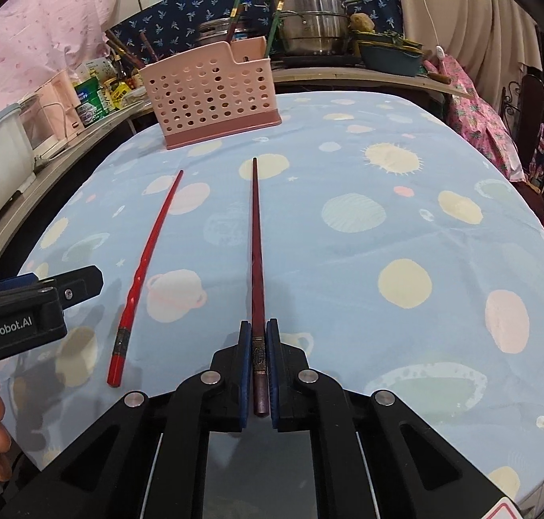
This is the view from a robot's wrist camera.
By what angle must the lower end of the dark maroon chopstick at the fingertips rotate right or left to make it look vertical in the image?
turn it left by 1 deg

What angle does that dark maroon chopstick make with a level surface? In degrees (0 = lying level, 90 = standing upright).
2 deg

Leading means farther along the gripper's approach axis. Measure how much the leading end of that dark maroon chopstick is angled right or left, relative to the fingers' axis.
left by 2 deg

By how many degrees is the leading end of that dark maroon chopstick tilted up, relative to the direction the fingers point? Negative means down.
34

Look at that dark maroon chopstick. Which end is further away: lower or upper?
upper

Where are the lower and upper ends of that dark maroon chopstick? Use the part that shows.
(x=261, y=417) and (x=254, y=157)

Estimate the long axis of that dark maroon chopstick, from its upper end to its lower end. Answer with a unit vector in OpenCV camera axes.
(0.06, 0.73, -0.68)

